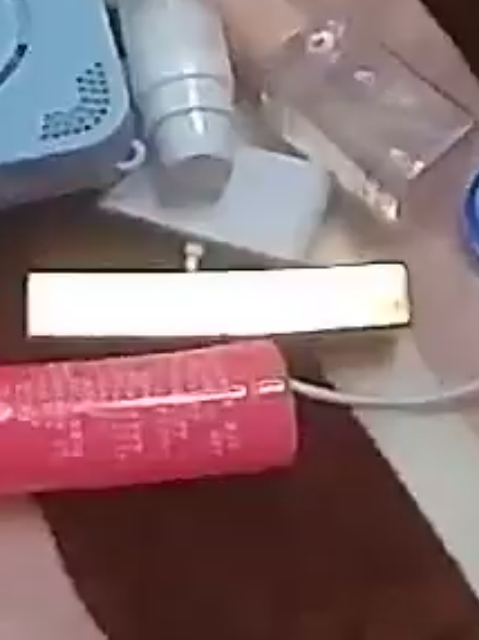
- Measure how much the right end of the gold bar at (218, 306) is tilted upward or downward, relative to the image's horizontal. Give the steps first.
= Ends: right (409, 295); left (27, 305)
Result: 2° upward
